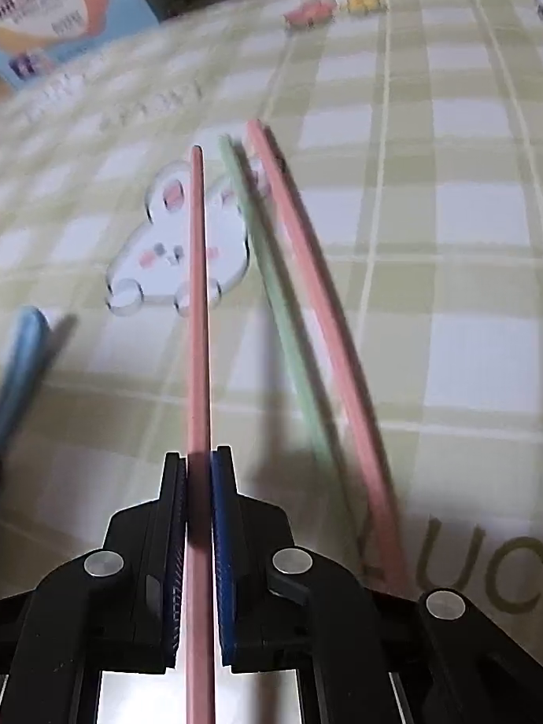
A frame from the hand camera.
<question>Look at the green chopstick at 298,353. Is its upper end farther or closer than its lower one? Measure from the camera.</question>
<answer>Farther</answer>
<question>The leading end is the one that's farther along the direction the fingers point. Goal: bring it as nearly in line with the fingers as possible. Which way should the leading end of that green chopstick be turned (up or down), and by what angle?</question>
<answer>Turn it 39° down</answer>
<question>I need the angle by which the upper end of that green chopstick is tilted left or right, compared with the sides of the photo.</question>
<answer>17° left</answer>
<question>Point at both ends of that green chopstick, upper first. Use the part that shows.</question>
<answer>222,136 and 359,574</answer>
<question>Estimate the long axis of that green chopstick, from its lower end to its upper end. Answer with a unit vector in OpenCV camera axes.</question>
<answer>[-0.22, -0.81, 0.54]</answer>
